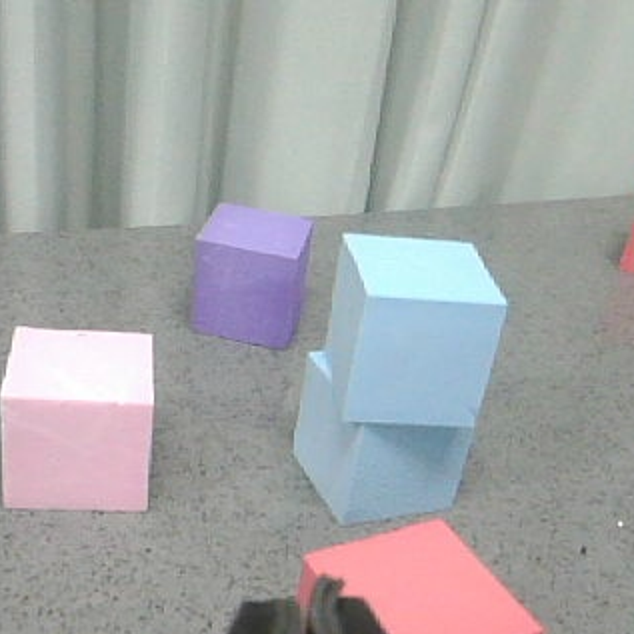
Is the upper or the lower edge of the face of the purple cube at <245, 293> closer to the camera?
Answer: upper
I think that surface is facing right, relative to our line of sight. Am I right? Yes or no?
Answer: no
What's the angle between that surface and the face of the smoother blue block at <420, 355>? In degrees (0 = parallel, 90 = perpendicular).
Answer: 17 deg
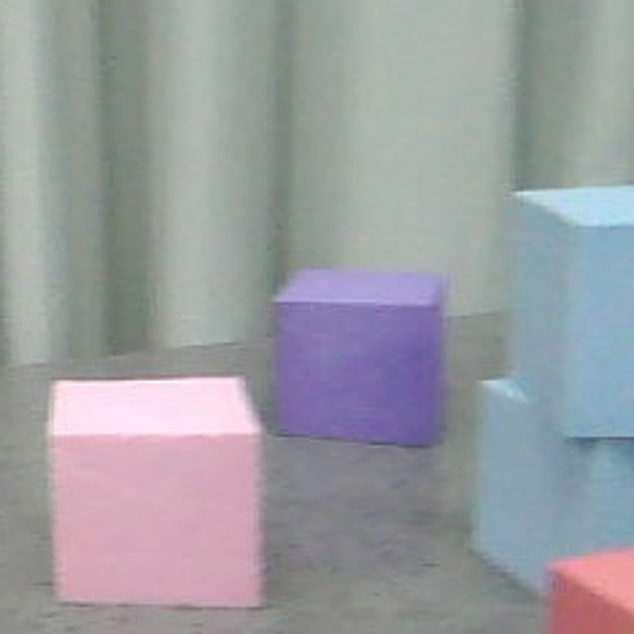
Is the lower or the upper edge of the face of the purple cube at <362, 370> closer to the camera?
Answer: upper
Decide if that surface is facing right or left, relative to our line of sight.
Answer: left
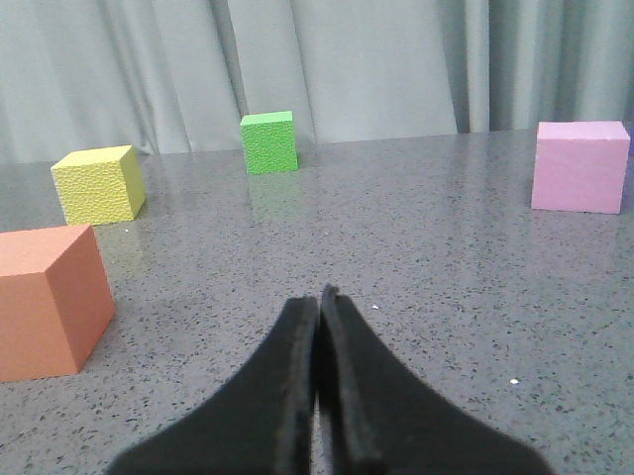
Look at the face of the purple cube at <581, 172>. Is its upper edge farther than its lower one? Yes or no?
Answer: no
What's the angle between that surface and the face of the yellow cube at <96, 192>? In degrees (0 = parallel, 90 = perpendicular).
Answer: 33 deg
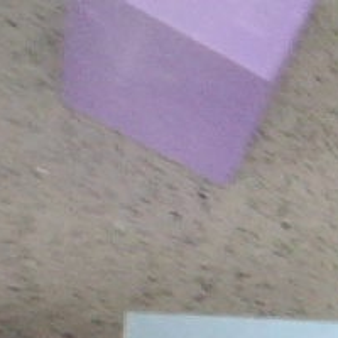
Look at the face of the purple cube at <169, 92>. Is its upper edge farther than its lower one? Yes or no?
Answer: no
